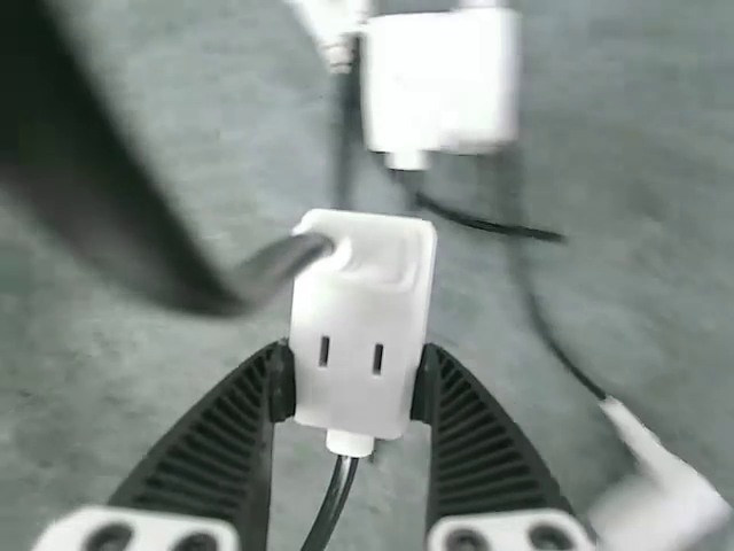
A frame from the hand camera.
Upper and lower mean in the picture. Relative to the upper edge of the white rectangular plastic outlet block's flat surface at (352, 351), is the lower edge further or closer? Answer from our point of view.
Further.
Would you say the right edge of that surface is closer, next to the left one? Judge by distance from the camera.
Yes.
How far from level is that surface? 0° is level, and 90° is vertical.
7°.
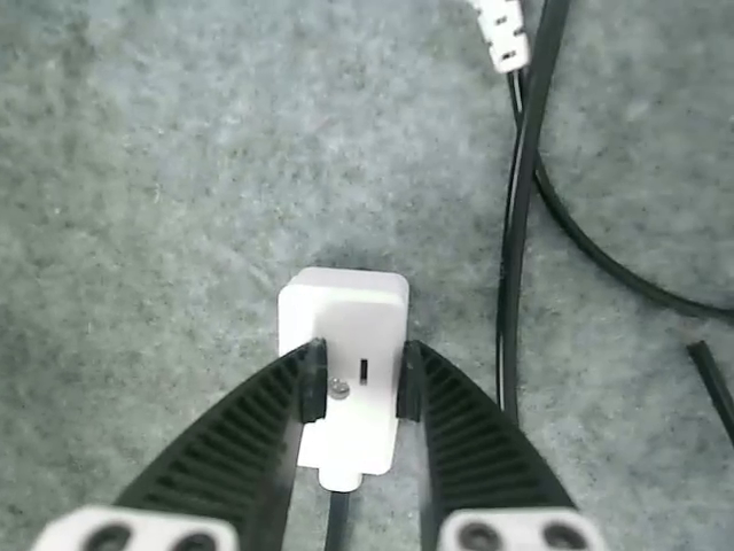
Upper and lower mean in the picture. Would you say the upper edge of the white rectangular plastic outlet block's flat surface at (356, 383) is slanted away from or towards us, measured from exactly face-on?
Towards.
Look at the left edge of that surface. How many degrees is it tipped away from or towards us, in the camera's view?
8° away.
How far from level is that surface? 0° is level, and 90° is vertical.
2°.
